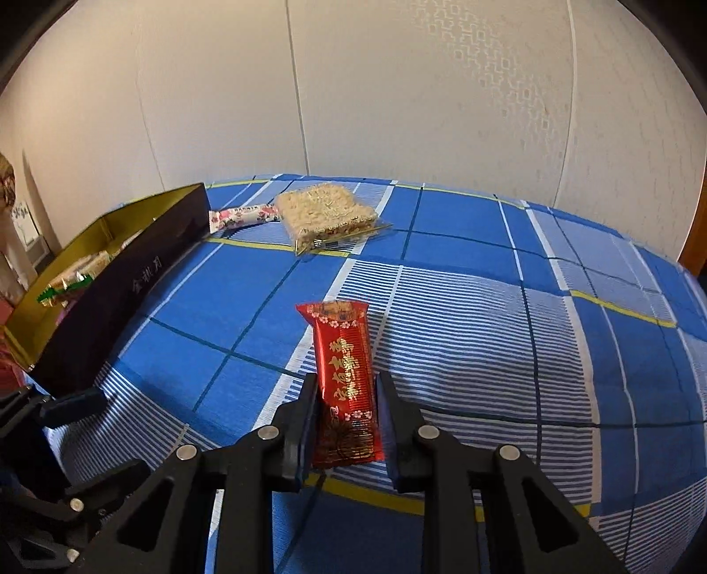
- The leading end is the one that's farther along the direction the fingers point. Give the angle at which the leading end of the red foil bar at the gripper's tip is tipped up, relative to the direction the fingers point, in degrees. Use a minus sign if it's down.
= 46
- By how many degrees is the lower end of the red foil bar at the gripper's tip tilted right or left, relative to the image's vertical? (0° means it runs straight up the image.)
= 6° right.
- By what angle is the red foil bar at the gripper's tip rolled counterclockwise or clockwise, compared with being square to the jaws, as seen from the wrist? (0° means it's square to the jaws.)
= 9° counterclockwise.
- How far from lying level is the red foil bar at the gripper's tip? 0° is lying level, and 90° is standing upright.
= 16°.
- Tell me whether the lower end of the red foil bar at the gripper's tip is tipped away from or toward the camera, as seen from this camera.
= Toward.
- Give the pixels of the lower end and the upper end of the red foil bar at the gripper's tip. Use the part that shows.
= (355, 466) and (336, 301)
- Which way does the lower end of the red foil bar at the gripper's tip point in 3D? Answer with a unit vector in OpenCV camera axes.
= [0.12, 0.83, -0.54]
